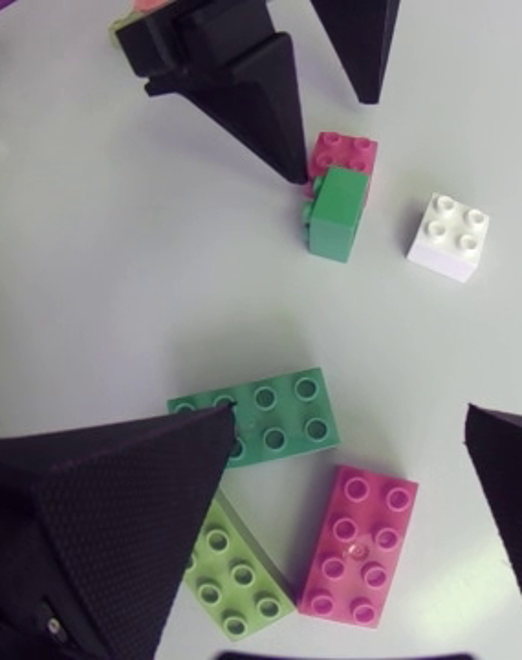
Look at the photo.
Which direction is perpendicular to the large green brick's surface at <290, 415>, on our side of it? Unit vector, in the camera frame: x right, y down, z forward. [-0.09, -0.35, -0.93]
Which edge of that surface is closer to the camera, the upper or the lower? lower
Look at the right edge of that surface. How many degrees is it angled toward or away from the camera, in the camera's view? toward by 2°
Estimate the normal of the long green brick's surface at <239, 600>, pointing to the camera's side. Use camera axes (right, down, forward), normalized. [-0.04, -0.33, -0.94]
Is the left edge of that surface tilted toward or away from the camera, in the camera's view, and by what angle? away by 6°
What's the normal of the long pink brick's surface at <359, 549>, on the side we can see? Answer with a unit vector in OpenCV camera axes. [-0.10, -0.29, -0.95]
